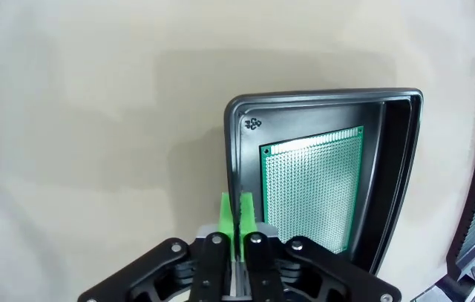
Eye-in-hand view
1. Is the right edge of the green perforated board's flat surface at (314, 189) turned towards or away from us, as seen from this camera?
Away.
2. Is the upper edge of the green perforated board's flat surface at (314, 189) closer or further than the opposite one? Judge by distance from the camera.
Closer.
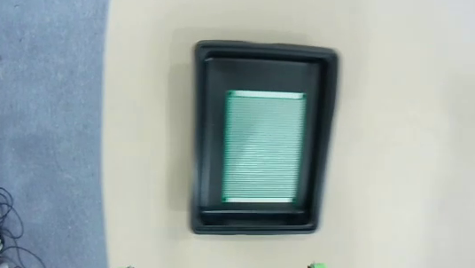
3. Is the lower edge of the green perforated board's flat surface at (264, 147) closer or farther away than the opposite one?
Farther away.
